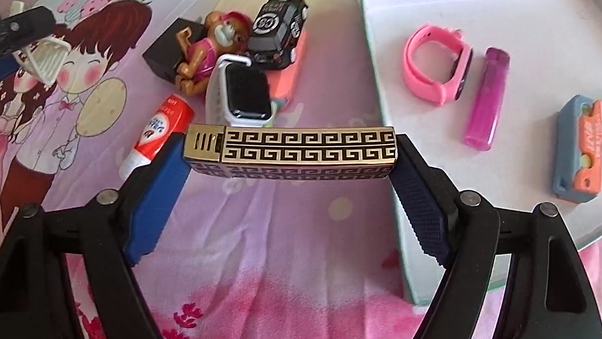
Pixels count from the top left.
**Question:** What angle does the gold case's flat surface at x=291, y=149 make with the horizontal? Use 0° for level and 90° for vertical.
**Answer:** 10°

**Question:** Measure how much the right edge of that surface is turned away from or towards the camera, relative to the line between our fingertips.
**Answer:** Towards the camera by 2°

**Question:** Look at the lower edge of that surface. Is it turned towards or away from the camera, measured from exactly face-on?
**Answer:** Towards the camera

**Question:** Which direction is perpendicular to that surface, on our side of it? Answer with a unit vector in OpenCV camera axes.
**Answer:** (0.01, -0.36, -0.93)

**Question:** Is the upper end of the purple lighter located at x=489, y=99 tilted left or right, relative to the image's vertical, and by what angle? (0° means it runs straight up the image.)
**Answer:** Right by 14°

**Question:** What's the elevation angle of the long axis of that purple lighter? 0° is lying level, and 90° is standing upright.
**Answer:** 2°

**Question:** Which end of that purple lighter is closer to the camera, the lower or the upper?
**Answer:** The lower end

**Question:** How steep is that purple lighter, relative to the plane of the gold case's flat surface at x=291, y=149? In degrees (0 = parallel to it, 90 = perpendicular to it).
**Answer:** 8°

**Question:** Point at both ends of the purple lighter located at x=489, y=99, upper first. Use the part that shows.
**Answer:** x=499, y=48 and x=474, y=149

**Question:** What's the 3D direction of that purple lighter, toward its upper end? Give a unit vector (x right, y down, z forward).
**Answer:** (0.54, -0.82, 0.17)

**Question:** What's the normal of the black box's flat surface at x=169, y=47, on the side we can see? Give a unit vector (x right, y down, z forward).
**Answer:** (-0.09, -0.33, -0.94)

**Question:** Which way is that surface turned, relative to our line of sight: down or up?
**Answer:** Up

